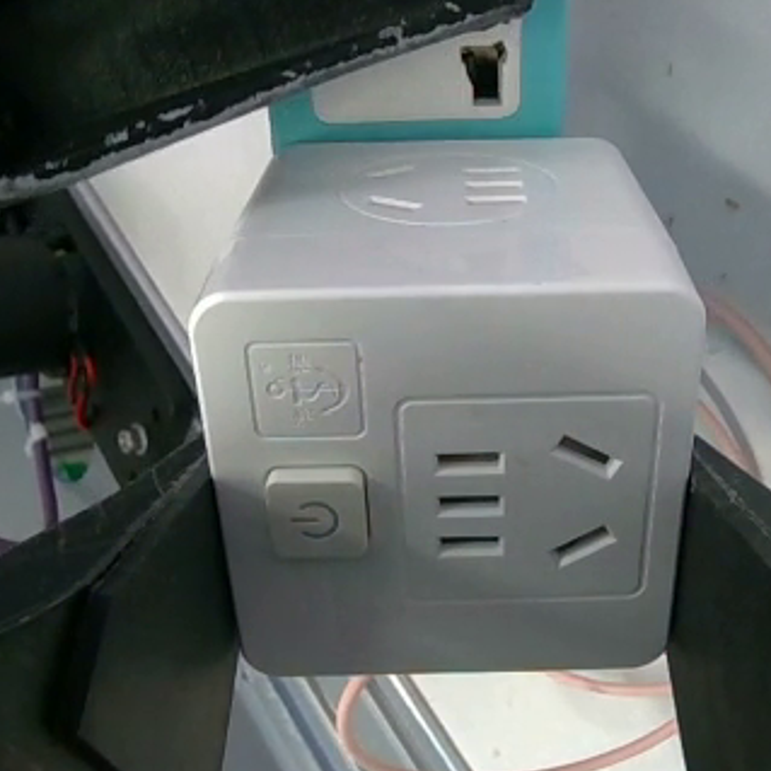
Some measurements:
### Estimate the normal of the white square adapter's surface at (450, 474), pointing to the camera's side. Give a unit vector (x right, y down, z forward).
(-0.07, 0.45, -0.89)

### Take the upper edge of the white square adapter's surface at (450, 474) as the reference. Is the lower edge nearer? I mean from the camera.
No

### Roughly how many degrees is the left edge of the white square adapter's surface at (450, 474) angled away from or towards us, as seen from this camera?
1 degree away

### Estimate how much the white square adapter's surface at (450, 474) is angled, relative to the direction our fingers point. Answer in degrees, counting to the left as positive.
0

